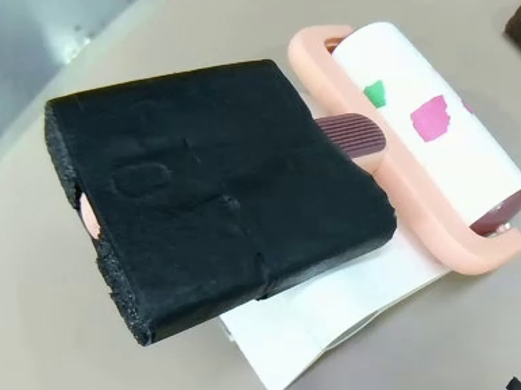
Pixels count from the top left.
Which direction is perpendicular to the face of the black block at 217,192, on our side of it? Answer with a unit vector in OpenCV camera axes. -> (0.24, -0.54, -0.81)
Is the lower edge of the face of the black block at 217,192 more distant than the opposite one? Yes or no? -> no
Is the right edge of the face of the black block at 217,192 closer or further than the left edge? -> further
